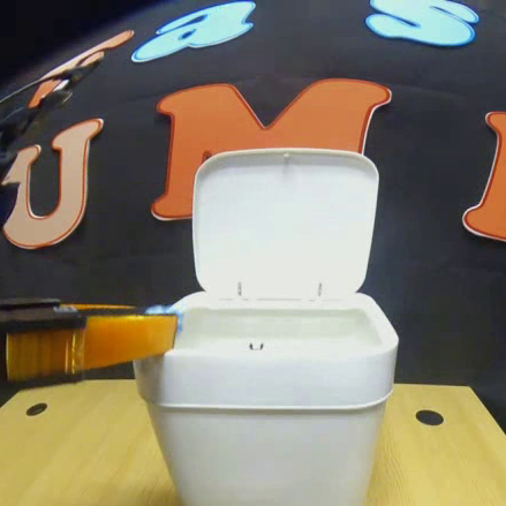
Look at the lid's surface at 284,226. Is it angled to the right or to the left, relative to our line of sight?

left

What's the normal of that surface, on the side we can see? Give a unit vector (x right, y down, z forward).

[-0.22, 0.15, -0.96]

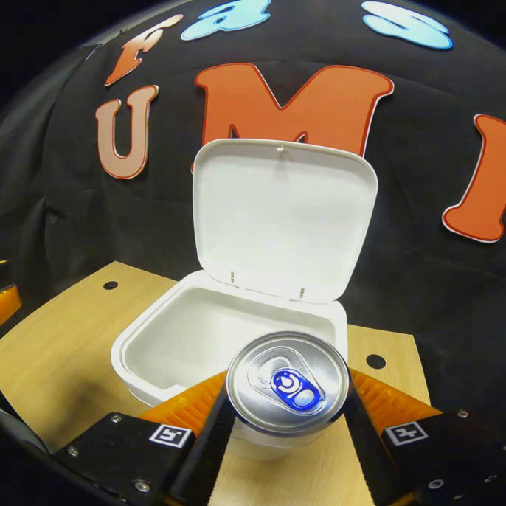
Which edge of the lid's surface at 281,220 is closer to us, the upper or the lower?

upper

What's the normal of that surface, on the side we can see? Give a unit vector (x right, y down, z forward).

[-0.40, 0.42, -0.81]

